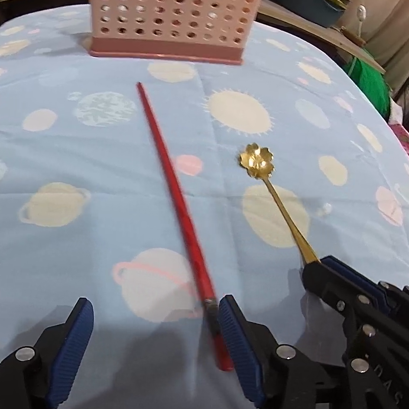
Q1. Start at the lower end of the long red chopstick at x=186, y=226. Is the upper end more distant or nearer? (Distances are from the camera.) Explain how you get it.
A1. Ends: upper x=138, y=82; lower x=227, y=371
Axis, lower to upper (right, down, forward): (-0.30, -0.83, 0.46)
Result: More distant

